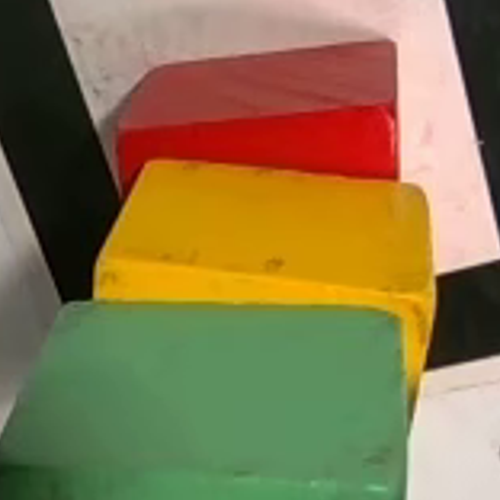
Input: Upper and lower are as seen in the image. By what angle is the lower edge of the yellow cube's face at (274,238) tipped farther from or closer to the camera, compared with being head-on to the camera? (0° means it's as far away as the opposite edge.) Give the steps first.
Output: Normal (right, down, forward): x=0.09, y=-0.91, z=-0.41
Result: 66 degrees closer.
